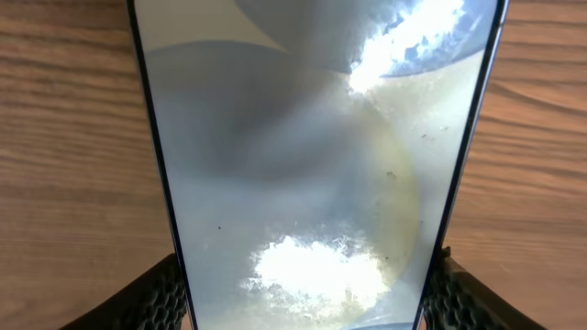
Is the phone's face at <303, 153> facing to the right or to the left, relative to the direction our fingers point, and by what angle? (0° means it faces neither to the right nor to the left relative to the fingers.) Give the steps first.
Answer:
Normal (right, down, forward): (-0.04, 0.36, -0.93)
Fingers: (0.01, -0.44, 0.90)
Result: Left by 2°.
